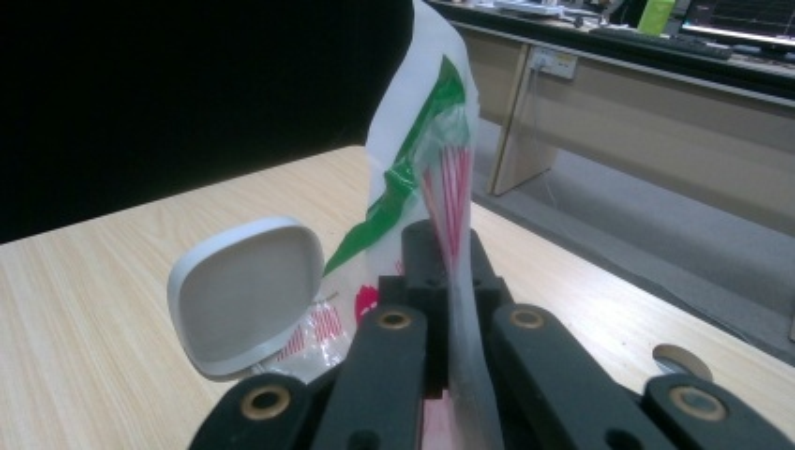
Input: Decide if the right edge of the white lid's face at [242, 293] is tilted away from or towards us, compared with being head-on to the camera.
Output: away from us
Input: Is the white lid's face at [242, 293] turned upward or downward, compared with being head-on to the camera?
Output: downward
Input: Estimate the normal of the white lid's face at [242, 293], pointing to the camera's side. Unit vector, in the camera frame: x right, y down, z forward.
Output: (0.74, 0.43, -0.51)
